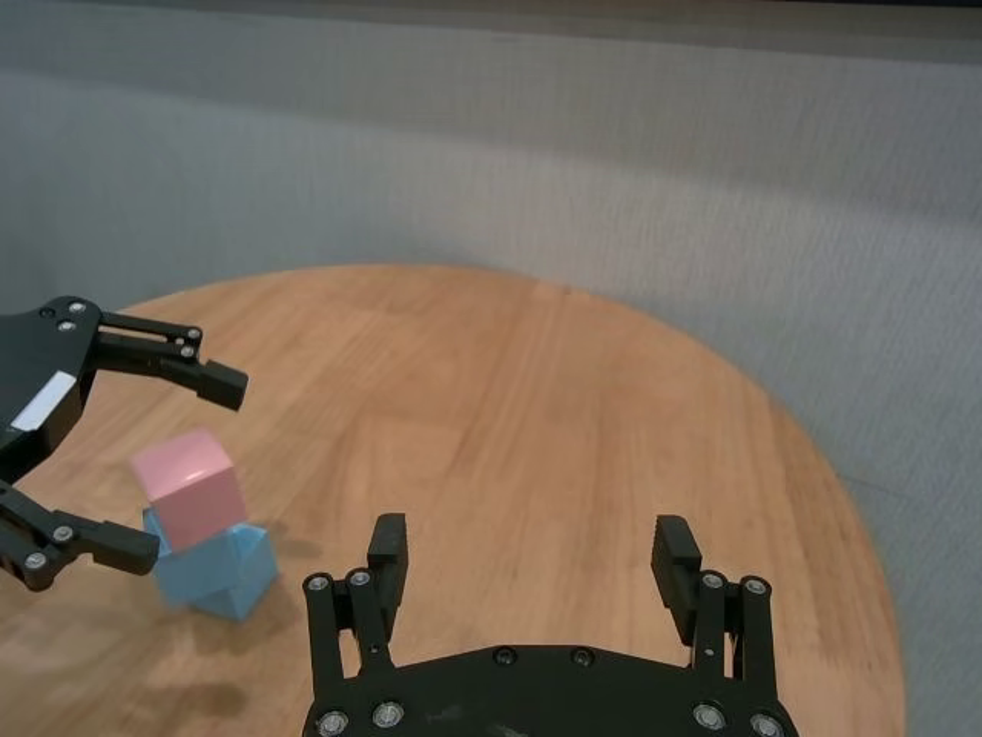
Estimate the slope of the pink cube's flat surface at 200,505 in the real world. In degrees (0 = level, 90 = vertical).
89 degrees
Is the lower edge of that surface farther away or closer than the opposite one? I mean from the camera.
Farther away
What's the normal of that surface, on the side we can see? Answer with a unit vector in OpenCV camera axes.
x=0.62, y=0.43, z=-0.66
